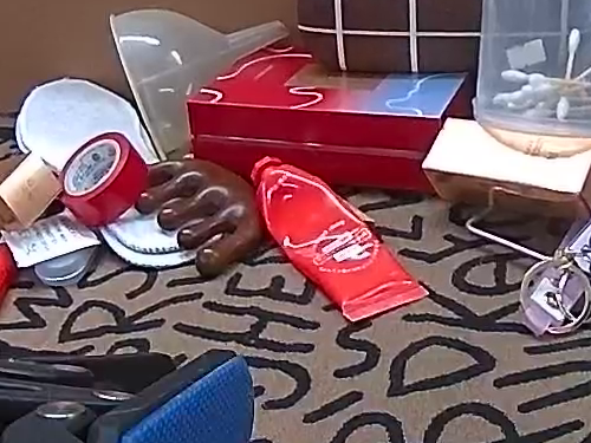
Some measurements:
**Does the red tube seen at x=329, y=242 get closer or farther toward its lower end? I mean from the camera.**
Closer

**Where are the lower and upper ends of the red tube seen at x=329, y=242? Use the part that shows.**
x=404, y=319 and x=256, y=163

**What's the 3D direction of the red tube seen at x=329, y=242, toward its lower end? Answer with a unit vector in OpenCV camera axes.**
x=0.51, y=0.55, z=-0.67

